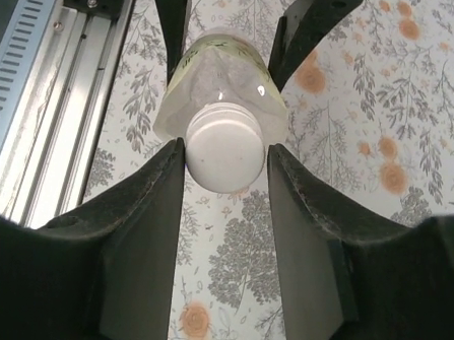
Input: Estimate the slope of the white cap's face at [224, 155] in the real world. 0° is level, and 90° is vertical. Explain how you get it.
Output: Normal (right, down, forward): [0.04, 0.44, -0.90]
Up: [0.26, -0.23, -0.94]
Result: 41°
